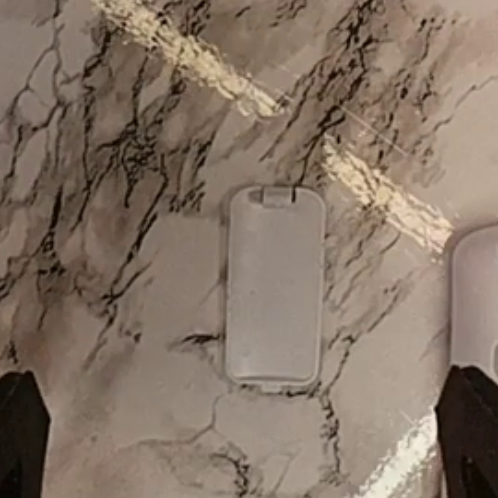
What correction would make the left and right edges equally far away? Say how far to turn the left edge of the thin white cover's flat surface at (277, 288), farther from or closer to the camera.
Turn it 2° closer to the camera
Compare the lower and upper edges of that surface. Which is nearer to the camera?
Upper
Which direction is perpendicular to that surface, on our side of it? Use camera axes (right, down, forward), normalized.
(-0.08, 0.20, -0.98)
